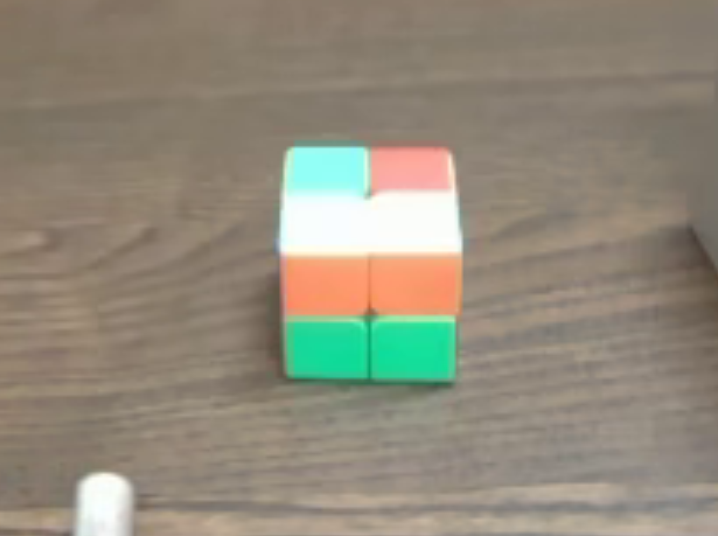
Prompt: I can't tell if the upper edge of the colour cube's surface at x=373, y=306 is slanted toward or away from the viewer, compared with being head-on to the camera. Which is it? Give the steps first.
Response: Normal (right, down, forward): x=0.00, y=0.65, z=-0.76
Result: Toward the viewer.

